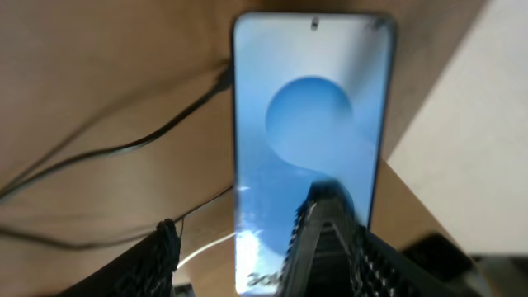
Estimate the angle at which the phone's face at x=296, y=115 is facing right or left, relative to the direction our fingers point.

1 deg right.

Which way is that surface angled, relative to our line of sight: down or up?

Down.

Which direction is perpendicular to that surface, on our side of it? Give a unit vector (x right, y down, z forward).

[0.01, 0.30, -0.95]

